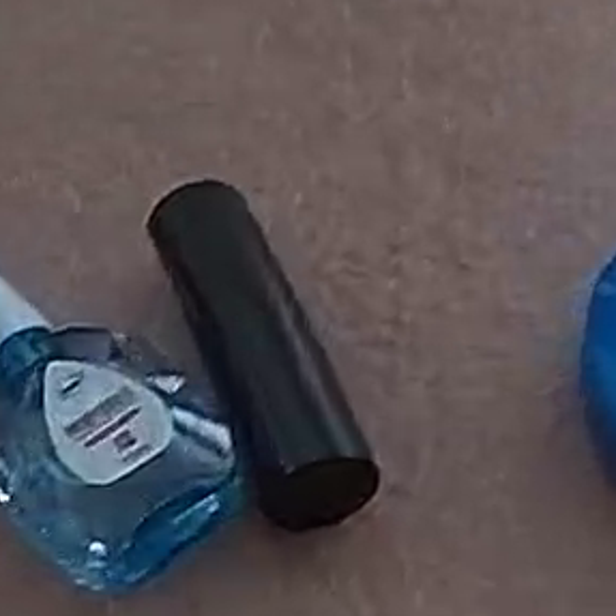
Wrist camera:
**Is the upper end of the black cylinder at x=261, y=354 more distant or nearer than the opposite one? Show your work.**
Ends: upper x=182, y=185; lower x=331, y=527
Axis, lower to upper (right, down, forward): [-0.34, -0.74, 0.58]
Result: More distant

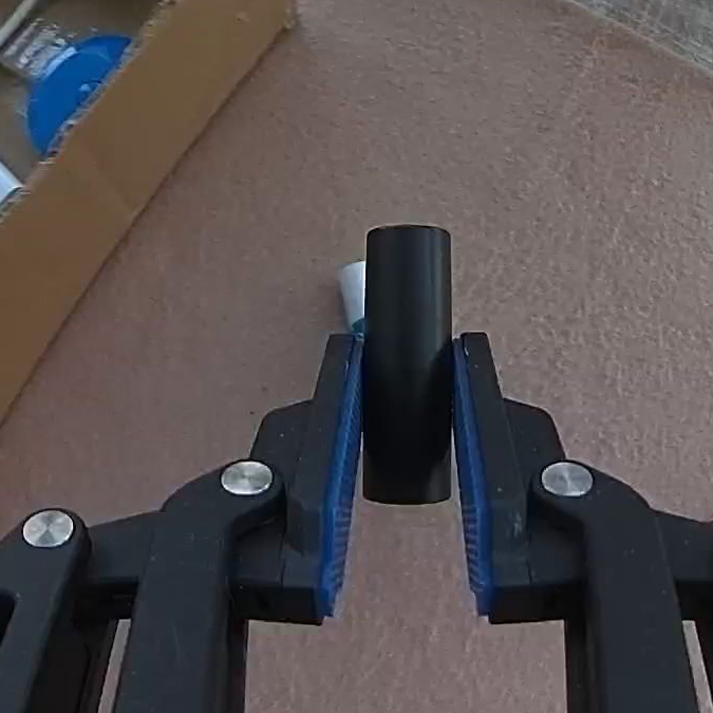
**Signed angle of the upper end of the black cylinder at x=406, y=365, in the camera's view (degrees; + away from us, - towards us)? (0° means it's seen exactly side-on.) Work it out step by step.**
Ends: upper x=409, y=226; lower x=402, y=504
Axis, lower to upper (right, down, forward): [0.03, -1.00, -0.04]
Result: -3

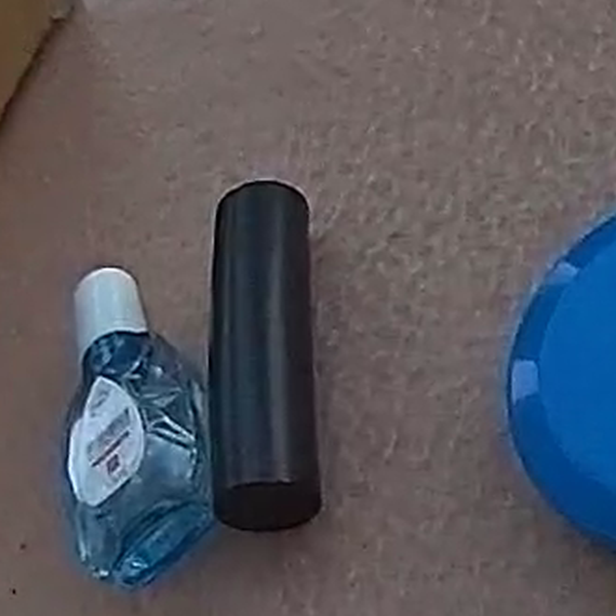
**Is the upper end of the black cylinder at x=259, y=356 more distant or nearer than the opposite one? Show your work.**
Ends: upper x=264, y=179; lower x=267, y=533
Axis, lower to upper (right, down, forward): [-0.03, -0.85, 0.53]
Result: More distant

